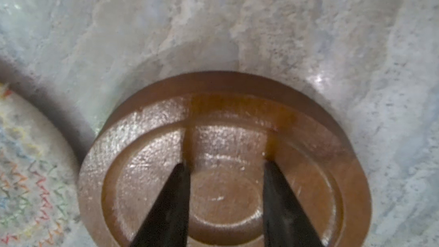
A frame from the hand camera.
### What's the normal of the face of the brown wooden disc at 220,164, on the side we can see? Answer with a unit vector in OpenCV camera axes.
x=-0.07, y=0.66, z=-0.74

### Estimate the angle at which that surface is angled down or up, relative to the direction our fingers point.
up by 4°

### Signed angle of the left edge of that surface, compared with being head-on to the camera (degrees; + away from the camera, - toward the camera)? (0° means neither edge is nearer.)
5

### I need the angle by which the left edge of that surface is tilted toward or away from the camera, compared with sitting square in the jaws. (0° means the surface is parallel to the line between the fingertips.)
away by 3°

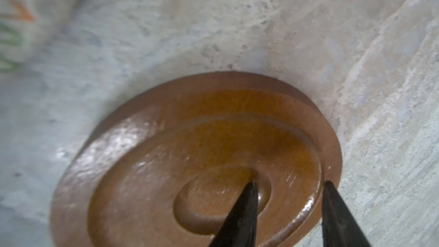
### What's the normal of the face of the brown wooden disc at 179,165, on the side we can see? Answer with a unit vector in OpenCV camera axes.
x=0.03, y=0.61, z=-0.80

